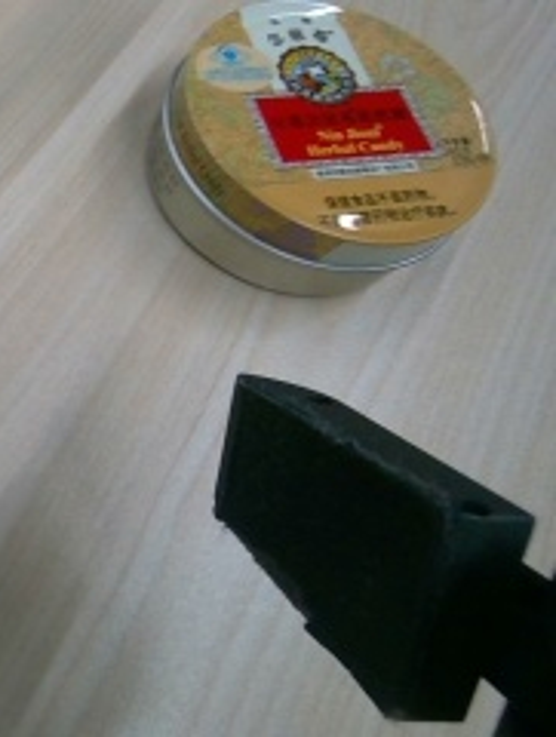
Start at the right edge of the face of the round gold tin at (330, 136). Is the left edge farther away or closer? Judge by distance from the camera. Closer.
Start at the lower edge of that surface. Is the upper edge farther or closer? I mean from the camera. Farther.
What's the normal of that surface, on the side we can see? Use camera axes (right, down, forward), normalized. (0.50, -0.38, -0.78)
